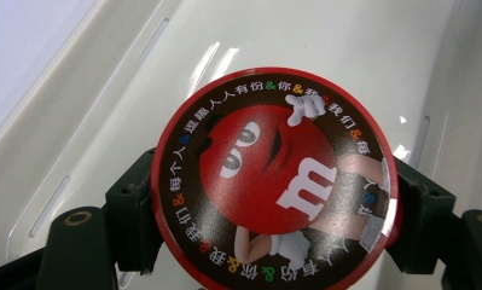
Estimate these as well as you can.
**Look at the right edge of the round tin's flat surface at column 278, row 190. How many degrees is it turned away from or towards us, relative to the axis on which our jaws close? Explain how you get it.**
Normal (right, down, forward): x=-0.04, y=-0.30, z=-0.95
Line between the fingertips: x=1.00, y=0.00, z=0.00
Result: 2° towards us

